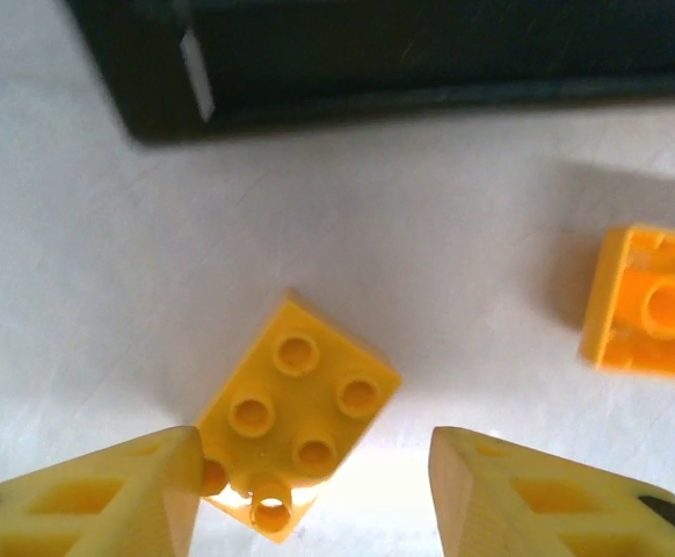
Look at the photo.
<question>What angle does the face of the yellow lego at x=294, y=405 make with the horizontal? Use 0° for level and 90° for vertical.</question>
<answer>2°</answer>
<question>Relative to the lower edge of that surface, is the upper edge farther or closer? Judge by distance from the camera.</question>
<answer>closer</answer>
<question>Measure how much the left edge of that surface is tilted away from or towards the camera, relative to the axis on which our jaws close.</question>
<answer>2° towards</answer>
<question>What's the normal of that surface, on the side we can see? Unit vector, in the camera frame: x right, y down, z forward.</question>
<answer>x=0.09, y=0.10, z=-0.99</answer>
